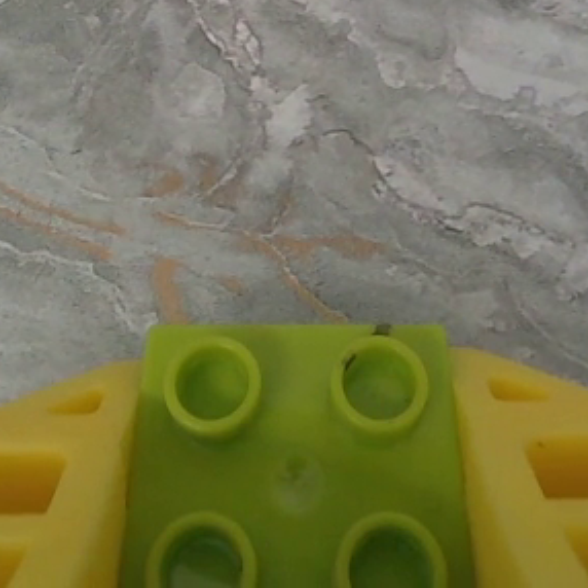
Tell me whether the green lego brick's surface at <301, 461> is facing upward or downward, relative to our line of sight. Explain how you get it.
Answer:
Normal (right, down, forward): (-0.02, -0.38, -0.93)
Result: Up
